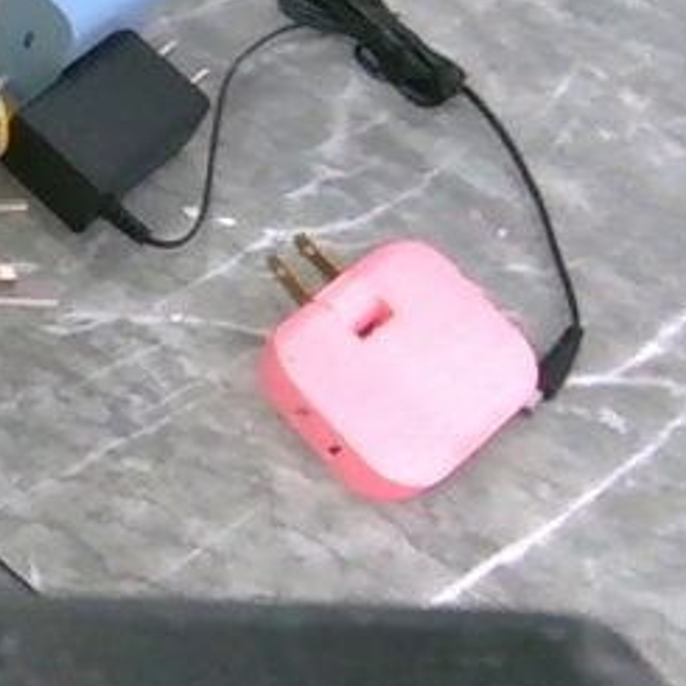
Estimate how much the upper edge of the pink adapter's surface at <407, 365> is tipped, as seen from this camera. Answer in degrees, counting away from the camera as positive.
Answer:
25
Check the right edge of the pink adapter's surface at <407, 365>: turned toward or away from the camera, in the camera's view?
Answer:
away
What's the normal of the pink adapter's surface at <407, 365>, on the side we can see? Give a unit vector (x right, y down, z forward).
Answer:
[0.40, -0.39, -0.83]
